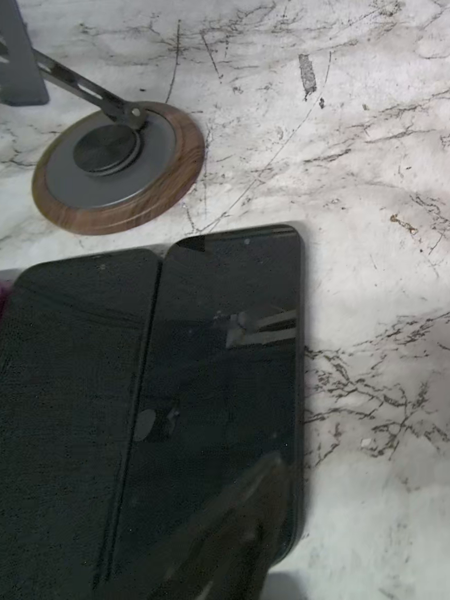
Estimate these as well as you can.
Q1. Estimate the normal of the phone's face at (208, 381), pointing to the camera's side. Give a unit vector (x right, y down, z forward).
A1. x=-0.51, y=-0.34, z=-0.79

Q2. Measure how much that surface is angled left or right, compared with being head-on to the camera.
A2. Left by 33 degrees.

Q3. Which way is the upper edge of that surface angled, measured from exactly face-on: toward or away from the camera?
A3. Away from the camera.

